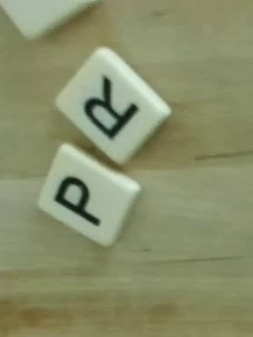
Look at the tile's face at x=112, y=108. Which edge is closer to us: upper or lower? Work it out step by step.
Normal (right, down, forward): [-0.51, 0.20, -0.84]
Result: upper
